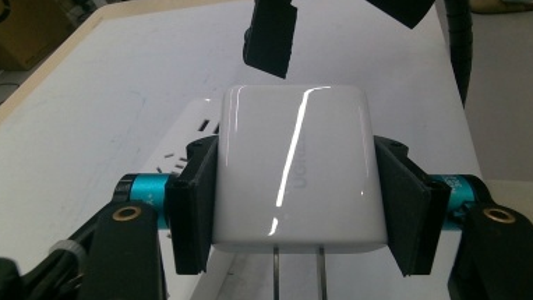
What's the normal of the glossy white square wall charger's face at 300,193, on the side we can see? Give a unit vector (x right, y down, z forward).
x=-0.11, y=-0.30, z=-0.95
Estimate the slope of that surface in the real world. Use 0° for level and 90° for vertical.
23 degrees
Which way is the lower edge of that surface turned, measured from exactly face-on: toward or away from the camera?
toward the camera
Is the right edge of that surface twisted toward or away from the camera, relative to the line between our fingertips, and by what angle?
toward the camera by 6 degrees
